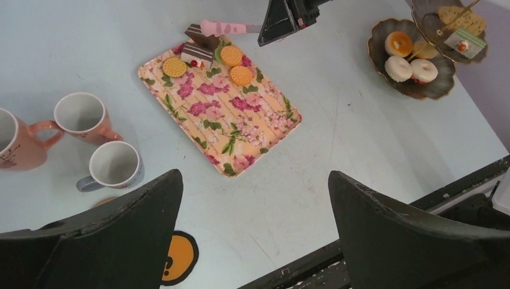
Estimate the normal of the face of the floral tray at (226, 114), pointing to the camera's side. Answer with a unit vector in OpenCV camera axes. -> x=0.19, y=-0.33, z=-0.93
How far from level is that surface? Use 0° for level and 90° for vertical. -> 0 degrees
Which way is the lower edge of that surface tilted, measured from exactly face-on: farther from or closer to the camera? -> closer
